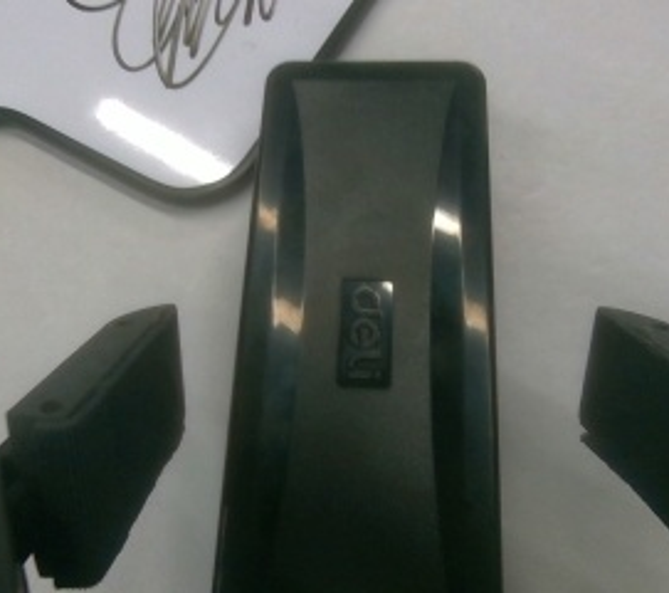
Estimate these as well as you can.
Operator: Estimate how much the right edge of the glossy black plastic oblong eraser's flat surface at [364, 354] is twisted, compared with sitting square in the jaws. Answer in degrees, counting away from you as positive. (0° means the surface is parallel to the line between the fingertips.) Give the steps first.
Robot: Normal (right, down, forward): [-0.05, -0.26, -0.97]
Line between the fingertips: [1.00, 0.01, 0.01]
Result: -3
